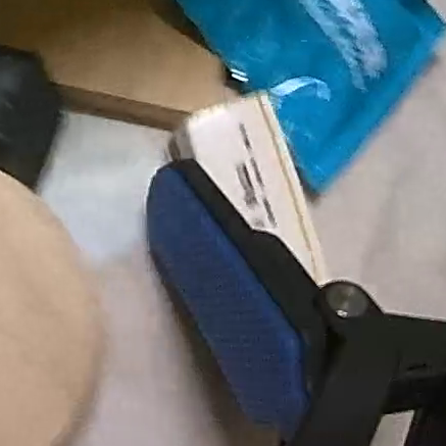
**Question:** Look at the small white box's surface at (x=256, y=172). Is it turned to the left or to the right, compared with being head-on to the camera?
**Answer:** to the right

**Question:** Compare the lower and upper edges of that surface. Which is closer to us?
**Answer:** the lower edge

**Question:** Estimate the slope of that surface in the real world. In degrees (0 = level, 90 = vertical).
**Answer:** 2°

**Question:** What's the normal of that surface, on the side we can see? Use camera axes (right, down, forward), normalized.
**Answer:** (0.42, -0.22, -0.88)

